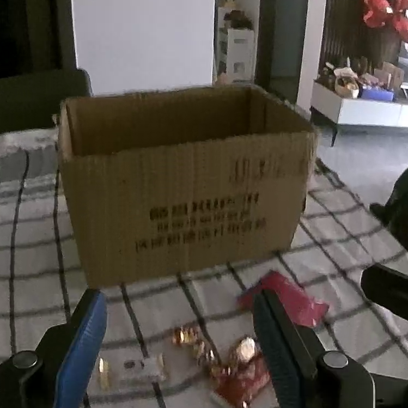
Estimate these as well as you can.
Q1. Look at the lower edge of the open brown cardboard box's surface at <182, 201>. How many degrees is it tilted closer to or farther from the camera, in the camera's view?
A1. Farther from the camera by 38°

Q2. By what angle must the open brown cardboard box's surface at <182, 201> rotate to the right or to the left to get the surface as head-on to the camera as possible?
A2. Turn it to the left by 19°

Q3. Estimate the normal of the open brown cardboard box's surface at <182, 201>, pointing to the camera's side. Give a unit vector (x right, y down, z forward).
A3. [0.32, 0.60, -0.74]

